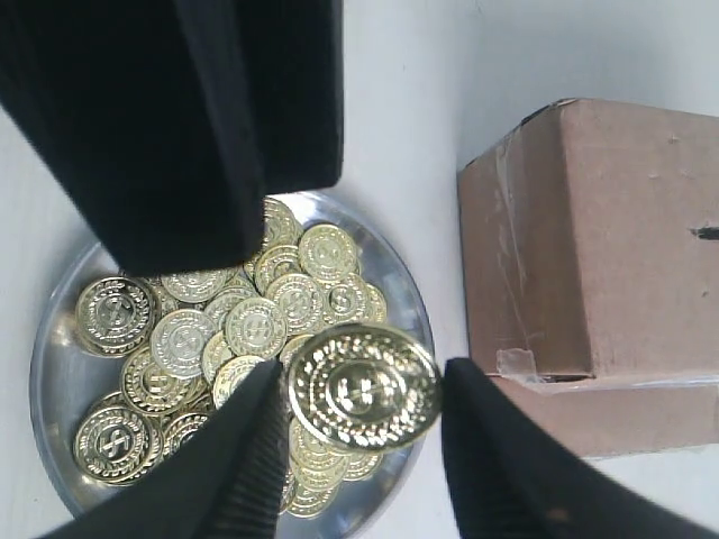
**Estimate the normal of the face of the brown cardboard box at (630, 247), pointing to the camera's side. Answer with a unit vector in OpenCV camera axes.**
[0.30, -0.17, -0.94]

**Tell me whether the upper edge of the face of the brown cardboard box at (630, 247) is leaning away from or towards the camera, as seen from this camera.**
Away

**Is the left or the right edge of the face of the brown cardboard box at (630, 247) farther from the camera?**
Right

